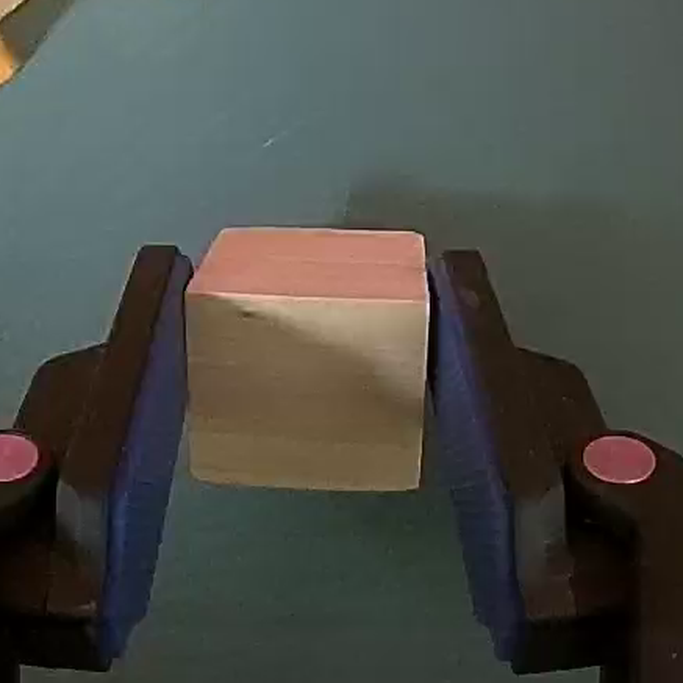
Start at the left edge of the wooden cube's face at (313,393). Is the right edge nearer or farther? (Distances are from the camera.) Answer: Nearer.
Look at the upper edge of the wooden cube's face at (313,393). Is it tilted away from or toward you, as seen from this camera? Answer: Toward.
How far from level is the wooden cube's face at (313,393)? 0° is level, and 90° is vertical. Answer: 59°.
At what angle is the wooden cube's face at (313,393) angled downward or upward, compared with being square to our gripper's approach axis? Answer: 2° down.
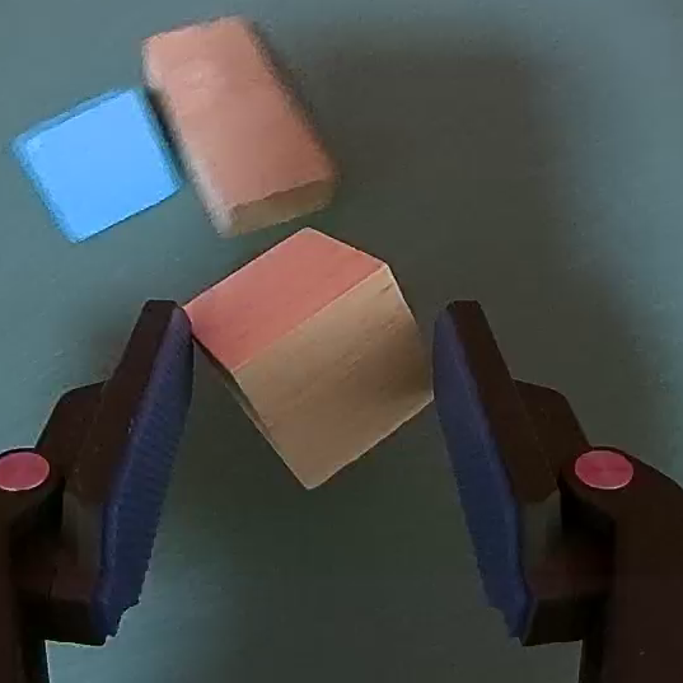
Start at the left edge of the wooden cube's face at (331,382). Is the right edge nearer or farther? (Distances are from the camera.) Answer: Farther.
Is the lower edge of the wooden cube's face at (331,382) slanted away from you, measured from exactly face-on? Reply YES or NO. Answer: YES
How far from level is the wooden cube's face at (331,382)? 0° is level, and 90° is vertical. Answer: 55°.
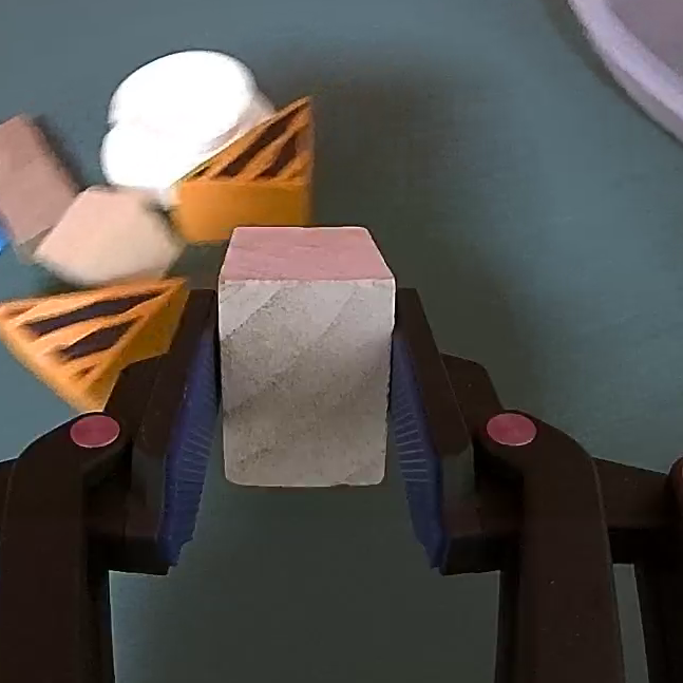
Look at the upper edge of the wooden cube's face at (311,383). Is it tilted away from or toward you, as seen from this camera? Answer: Toward.
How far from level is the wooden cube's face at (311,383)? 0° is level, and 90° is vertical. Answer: 52°.
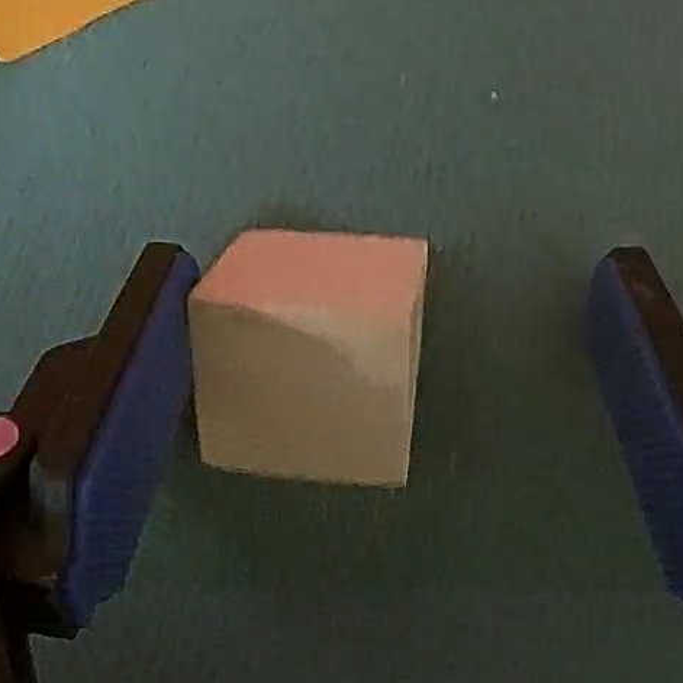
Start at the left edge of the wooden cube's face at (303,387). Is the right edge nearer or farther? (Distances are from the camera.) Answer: Nearer.
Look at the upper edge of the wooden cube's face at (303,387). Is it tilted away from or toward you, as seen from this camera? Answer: Toward.
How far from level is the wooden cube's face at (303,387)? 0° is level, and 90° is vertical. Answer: 46°.
